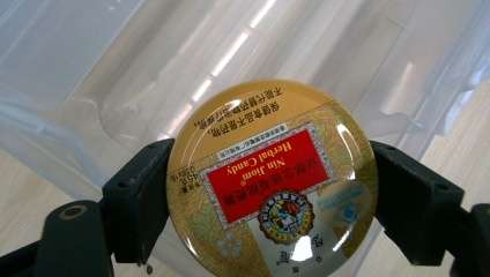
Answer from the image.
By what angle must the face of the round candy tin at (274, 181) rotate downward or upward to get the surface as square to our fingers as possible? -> Turn it downward by 21°.
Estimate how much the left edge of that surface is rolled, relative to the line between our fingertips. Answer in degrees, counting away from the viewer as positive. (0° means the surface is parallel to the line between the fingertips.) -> -1
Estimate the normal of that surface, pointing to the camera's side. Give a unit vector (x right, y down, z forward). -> x=0.02, y=-0.05, z=-1.00
